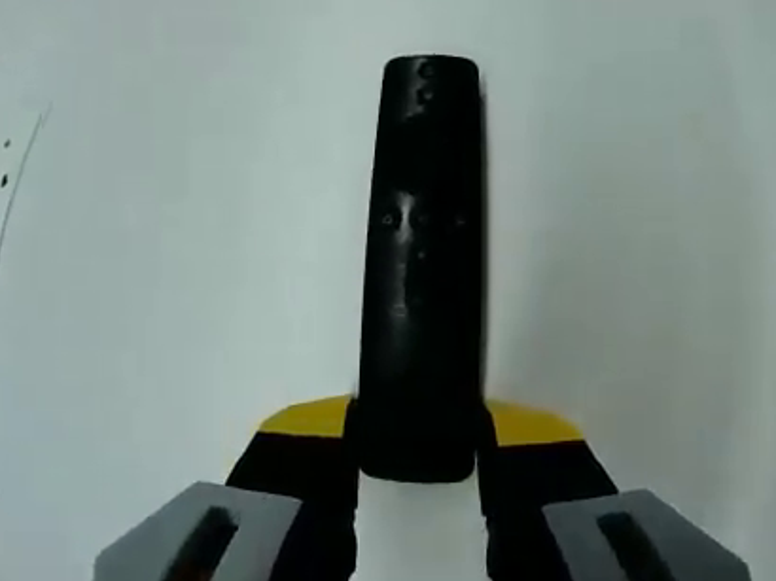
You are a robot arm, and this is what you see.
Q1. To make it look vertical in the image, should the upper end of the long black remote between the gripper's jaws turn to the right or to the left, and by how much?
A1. Turn it 2 degrees to the left.

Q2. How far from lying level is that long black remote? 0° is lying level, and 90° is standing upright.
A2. 0 degrees.

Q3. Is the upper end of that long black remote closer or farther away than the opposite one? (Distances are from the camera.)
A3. Farther away.

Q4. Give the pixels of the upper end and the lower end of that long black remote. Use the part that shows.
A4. (x=431, y=55) and (x=415, y=481)

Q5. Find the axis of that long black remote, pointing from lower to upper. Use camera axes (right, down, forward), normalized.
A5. [0.05, -0.99, 0.08]

